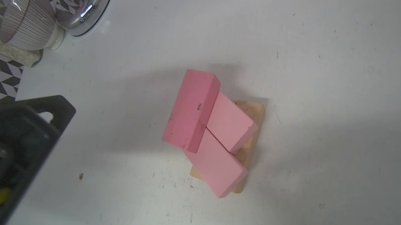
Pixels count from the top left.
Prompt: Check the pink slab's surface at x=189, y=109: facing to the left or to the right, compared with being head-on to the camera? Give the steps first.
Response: Normal (right, down, forward): [-0.47, -0.35, -0.81]
Result: Left

